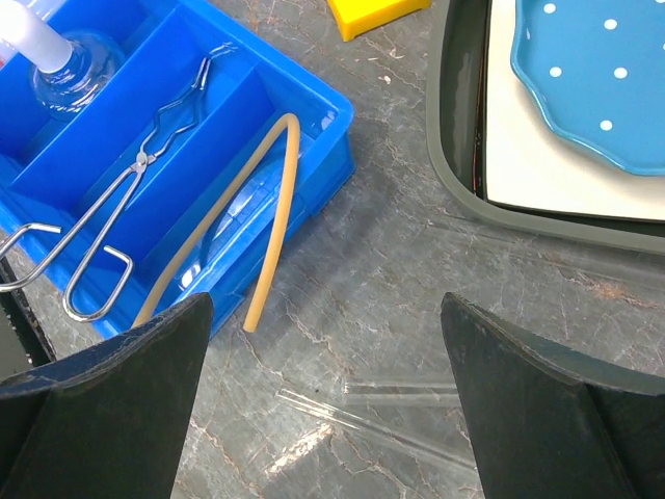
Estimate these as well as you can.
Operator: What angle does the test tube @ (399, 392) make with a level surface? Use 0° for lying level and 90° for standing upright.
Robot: 0°
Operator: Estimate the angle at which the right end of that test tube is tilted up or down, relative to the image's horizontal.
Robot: down by 1°
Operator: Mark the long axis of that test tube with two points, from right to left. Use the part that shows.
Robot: (459, 393) and (341, 390)
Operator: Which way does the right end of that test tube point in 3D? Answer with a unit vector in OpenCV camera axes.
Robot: x=0.99, y=-0.01, z=-0.12
